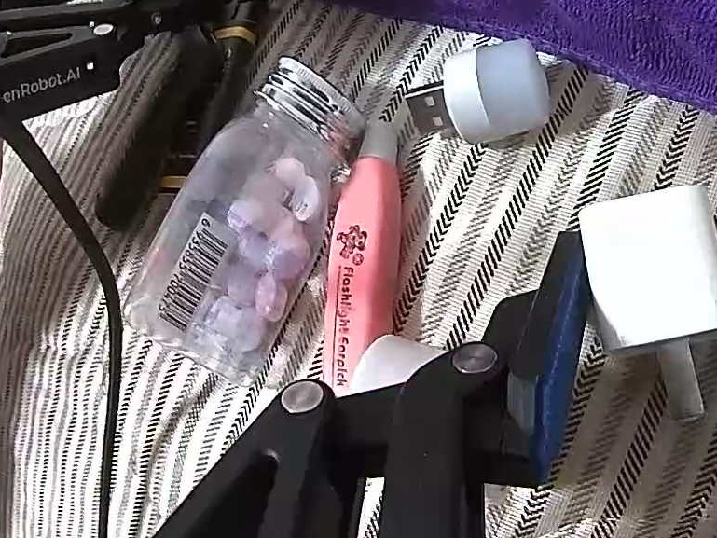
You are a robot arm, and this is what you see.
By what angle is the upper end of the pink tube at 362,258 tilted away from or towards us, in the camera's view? Away from us by 14 degrees
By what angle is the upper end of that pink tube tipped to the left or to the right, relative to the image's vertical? To the right by 10 degrees
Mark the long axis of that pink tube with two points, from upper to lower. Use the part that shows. 390,123 and 343,394
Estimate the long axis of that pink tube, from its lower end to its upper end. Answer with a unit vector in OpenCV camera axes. [0.20, -0.96, 0.21]
